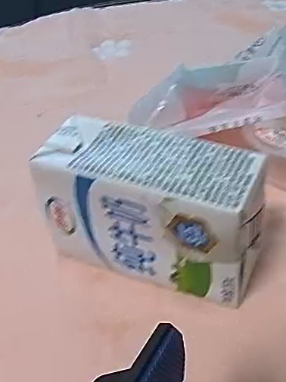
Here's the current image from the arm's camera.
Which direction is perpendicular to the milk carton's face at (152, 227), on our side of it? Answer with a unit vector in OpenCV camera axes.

(-0.46, 0.62, -0.64)

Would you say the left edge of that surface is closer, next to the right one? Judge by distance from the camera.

no

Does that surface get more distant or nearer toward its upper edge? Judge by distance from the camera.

nearer

